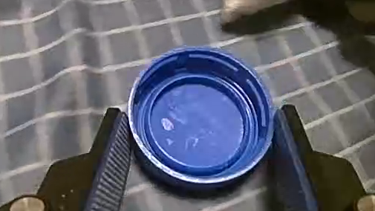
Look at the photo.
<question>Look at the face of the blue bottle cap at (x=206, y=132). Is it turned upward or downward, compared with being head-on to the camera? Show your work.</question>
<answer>Normal (right, down, forward): (0.01, -0.38, -0.93)
Result: upward</answer>
